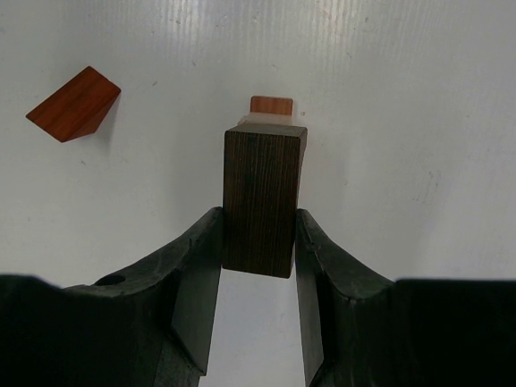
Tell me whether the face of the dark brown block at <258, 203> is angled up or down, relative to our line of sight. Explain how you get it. Normal (right, down, forward): x=-0.14, y=0.30, z=-0.94
Result: Down
